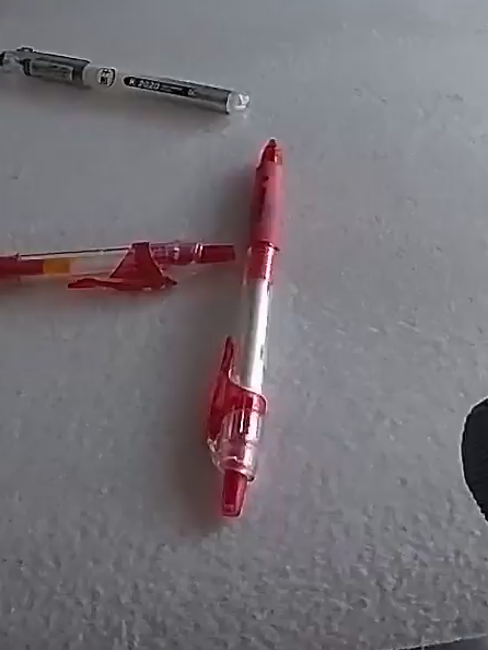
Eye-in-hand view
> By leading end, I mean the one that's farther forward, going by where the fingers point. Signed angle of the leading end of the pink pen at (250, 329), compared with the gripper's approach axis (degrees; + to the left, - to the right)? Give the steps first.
Ends: upper (275, 140); lower (221, 517)
Axis, lower to upper (right, down, forward): (0.12, -0.81, 0.57)
Fingers: (-0.09, -0.42, 0.90)
Result: -12
